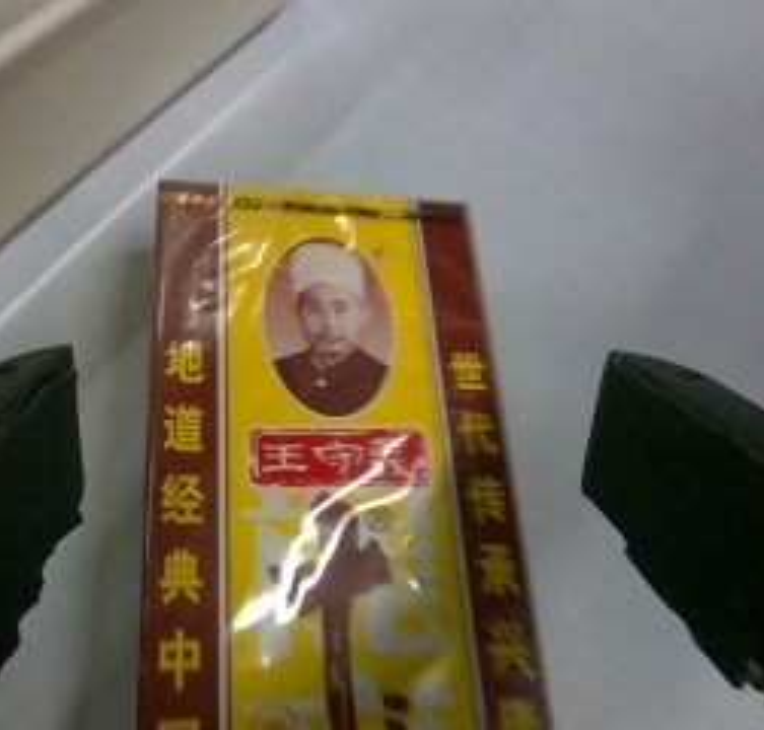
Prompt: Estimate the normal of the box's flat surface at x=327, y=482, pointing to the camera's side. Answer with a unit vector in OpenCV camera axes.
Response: [0.31, -0.38, -0.87]

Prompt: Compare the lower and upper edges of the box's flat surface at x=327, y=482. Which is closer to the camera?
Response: Lower

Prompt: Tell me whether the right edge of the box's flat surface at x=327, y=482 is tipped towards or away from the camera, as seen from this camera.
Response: Away

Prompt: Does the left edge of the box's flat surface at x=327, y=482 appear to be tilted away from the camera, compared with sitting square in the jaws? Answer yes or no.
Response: No

